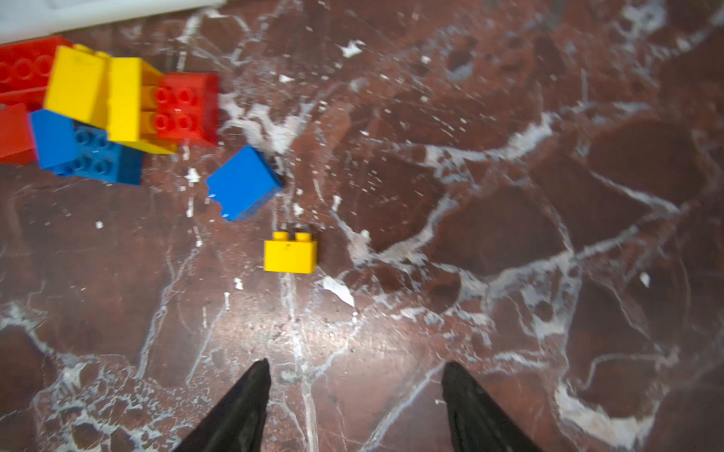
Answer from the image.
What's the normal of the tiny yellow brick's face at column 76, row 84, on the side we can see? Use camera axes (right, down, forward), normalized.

[-0.05, 0.02, -1.00]

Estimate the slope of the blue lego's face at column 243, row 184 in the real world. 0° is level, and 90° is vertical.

1 degree

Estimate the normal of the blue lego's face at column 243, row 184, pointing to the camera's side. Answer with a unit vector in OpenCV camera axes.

[-0.04, 0.01, -1.00]

